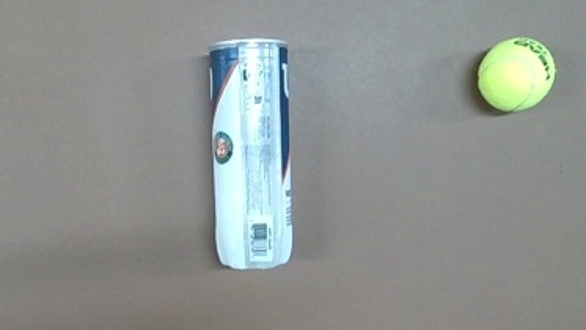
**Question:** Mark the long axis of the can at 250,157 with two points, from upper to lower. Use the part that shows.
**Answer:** 247,40 and 253,268

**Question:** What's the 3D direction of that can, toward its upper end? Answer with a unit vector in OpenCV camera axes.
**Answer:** [-0.02, -1.00, -0.05]

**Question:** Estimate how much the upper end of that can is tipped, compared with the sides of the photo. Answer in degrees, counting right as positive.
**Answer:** -2

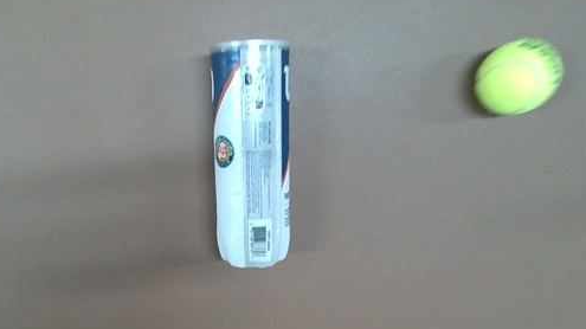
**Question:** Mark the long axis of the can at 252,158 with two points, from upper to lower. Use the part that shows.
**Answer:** 250,39 and 253,267

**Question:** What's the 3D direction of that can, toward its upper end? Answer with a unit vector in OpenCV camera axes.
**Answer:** [0.00, -0.99, -0.14]

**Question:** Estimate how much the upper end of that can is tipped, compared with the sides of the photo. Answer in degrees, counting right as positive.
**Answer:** -1

